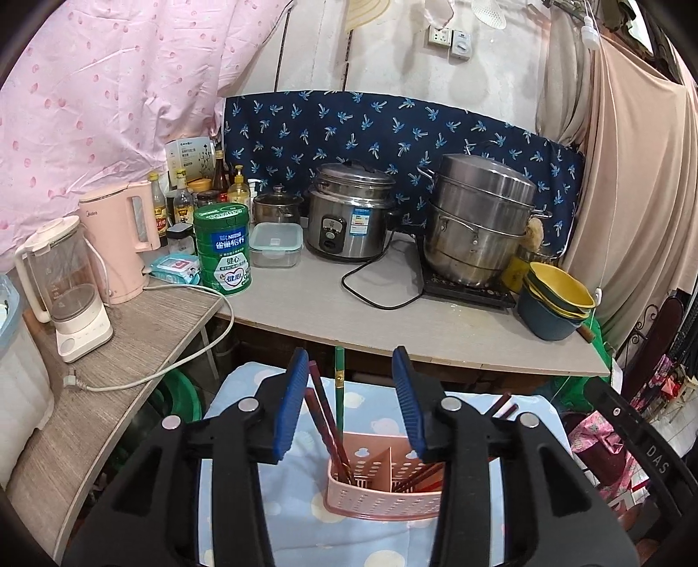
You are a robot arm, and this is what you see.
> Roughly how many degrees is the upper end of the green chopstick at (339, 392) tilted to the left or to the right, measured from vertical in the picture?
0°.
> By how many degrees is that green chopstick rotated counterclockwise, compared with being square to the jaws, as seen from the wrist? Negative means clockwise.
0
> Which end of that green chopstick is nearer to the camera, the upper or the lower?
The upper end.
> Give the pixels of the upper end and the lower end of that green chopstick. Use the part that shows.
(339, 346) and (339, 438)
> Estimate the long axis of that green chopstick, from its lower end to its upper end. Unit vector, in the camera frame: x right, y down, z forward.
[0.01, -0.99, -0.11]
